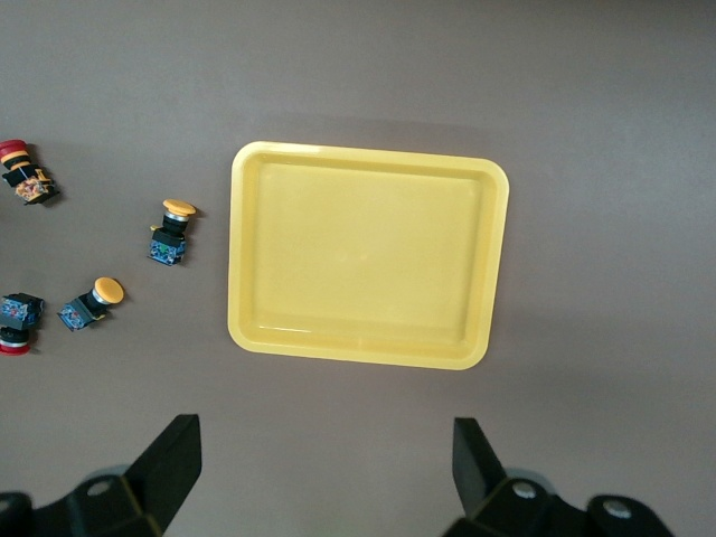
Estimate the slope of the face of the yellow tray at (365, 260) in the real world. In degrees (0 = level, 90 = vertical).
0 degrees
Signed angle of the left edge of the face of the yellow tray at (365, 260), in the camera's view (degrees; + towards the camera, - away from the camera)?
-1
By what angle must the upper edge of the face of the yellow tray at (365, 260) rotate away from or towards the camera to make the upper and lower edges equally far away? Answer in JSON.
{"turn": "away", "degrees": 8}
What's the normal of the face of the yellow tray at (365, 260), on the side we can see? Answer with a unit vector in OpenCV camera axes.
(-0.04, 0.17, -0.99)
